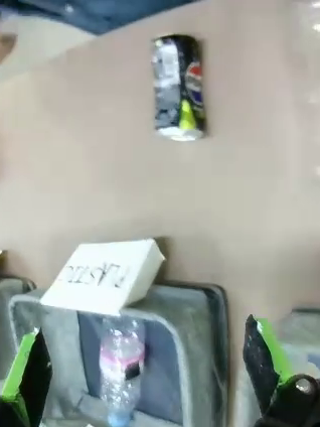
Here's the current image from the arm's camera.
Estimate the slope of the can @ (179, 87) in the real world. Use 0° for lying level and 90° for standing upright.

2 deg

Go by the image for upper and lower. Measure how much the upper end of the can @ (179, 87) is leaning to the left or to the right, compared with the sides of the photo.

Left by 3 deg

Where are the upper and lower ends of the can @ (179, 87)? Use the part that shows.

(175, 34) and (181, 141)

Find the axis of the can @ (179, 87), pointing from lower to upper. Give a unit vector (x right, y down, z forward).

x=-0.03, y=-1.00, z=-0.07

